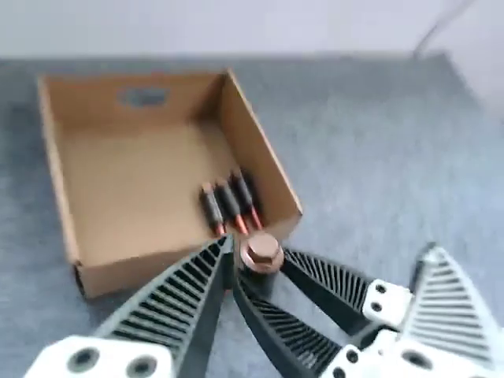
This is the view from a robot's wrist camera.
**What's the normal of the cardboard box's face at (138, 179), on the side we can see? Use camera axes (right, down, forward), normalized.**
x=0.25, y=-0.56, z=-0.79

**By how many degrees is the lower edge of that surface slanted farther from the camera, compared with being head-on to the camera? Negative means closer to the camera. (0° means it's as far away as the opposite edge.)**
-36

